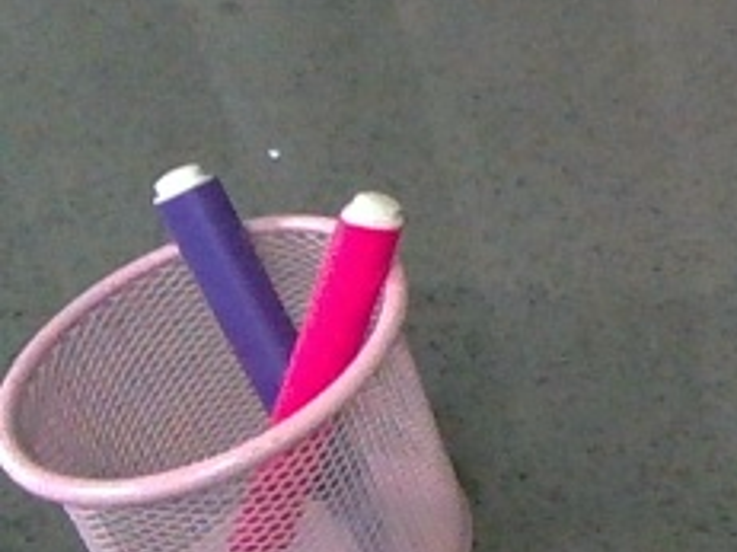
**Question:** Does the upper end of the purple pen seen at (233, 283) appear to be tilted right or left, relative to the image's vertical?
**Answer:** left

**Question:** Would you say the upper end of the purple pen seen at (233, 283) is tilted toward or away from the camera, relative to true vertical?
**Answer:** away

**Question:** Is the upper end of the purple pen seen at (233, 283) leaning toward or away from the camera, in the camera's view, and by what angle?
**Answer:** 7 degrees toward

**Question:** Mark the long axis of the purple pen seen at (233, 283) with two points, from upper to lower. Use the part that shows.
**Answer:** (176, 168) and (290, 397)

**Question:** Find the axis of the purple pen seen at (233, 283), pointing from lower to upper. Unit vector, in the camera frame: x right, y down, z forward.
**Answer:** x=-0.43, y=-0.89, z=-0.16

